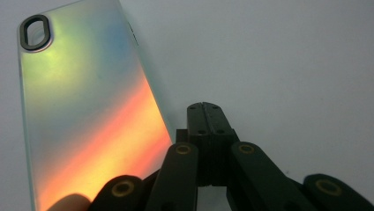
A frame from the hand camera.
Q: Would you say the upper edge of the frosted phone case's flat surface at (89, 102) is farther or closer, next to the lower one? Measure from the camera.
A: Farther.
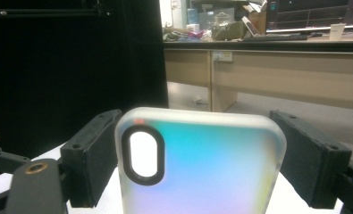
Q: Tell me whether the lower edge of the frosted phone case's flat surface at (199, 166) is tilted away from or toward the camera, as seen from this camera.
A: Away from the camera.
